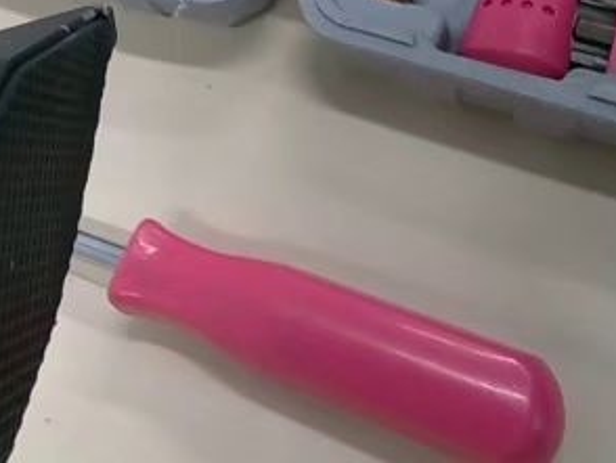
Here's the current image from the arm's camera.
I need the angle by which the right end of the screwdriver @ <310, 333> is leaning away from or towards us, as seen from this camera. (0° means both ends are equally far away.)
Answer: 17° towards
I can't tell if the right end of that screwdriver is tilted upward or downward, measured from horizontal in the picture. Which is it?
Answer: Down
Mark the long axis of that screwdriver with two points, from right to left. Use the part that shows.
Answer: <562, 429> and <74, 241>
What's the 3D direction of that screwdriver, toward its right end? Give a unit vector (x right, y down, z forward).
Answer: (0.91, 0.30, -0.30)
